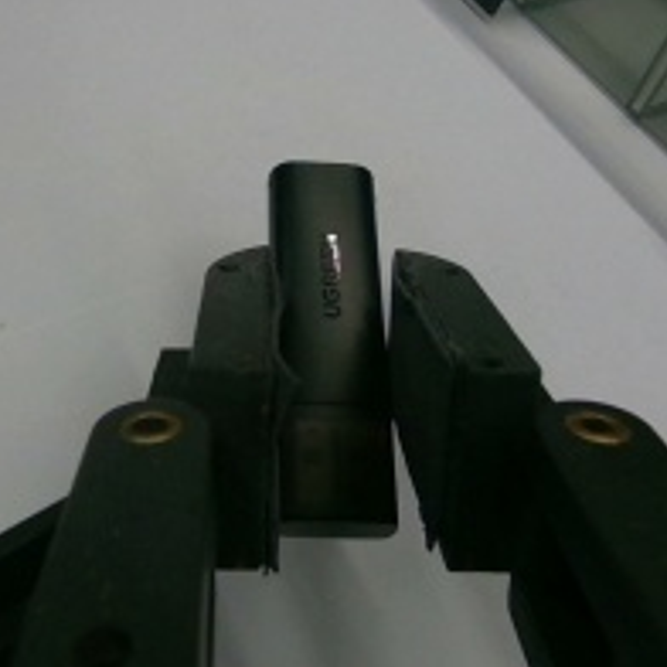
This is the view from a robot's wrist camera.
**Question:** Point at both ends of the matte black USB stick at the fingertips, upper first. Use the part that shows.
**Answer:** column 319, row 162 and column 350, row 536

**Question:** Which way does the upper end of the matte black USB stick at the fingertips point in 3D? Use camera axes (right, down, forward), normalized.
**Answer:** (-0.07, -0.92, 0.38)

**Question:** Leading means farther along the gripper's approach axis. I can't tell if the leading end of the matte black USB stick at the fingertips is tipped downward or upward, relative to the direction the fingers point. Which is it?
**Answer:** up

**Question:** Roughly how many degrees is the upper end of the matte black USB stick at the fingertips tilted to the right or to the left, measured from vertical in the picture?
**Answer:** 5° left

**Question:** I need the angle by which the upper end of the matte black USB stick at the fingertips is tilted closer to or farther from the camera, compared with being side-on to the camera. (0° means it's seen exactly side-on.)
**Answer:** 23° farther

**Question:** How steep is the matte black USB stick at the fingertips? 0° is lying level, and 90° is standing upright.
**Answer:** 8°

